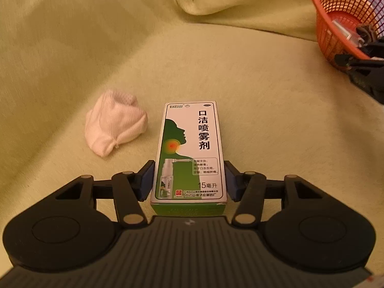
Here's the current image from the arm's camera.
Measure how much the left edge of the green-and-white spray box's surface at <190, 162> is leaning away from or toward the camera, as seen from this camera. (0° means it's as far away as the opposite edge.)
Away from the camera by 3 degrees.

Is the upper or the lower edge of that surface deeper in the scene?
The upper edge.

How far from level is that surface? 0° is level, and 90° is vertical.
5 degrees.

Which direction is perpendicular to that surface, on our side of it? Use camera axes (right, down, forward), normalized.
(-0.03, -0.61, -0.79)

